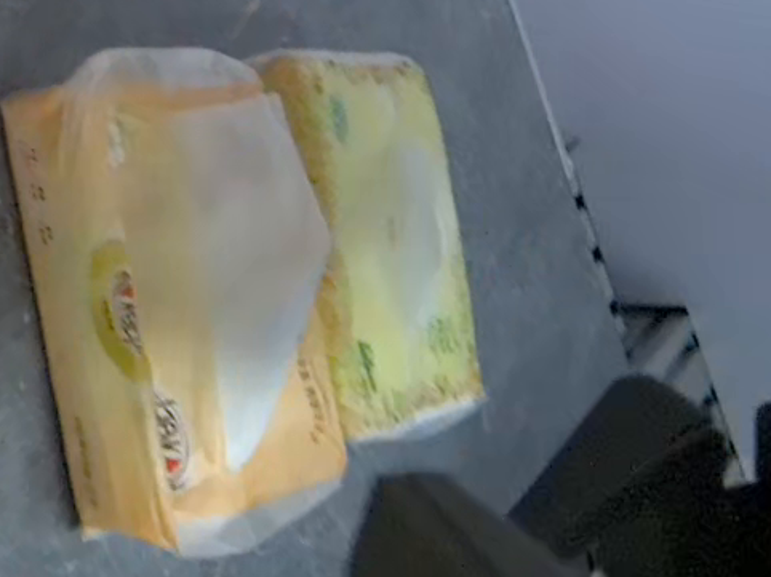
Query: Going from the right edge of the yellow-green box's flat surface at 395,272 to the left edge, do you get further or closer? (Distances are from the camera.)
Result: Closer.
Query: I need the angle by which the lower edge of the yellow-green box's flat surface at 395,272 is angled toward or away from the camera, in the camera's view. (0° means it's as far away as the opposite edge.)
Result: Away by 2 degrees.
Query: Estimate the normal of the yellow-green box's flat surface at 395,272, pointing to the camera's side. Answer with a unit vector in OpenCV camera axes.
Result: (0.88, 0.02, -0.47)
